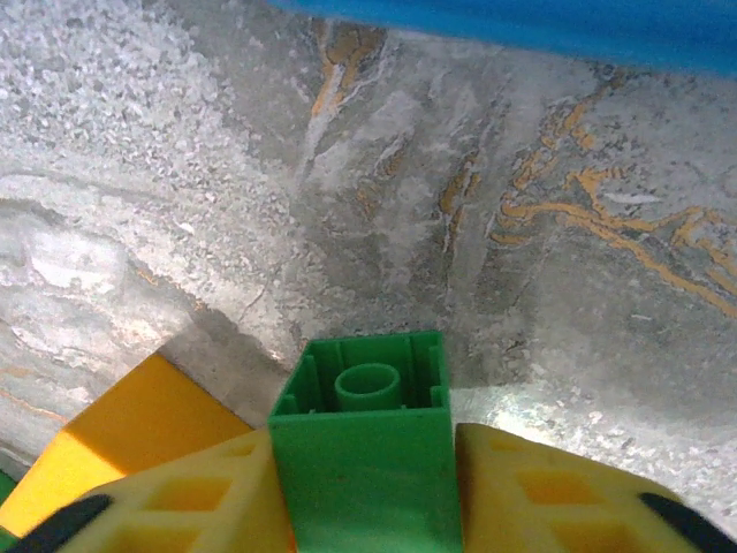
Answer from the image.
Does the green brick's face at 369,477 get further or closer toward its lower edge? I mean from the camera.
further
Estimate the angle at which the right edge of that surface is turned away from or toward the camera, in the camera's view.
8 degrees toward the camera
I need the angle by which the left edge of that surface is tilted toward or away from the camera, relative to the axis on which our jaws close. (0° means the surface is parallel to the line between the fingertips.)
6 degrees away from the camera
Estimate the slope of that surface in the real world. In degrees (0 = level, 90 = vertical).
2 degrees
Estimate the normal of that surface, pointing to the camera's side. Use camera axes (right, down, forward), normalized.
(-0.11, 0.27, -0.96)
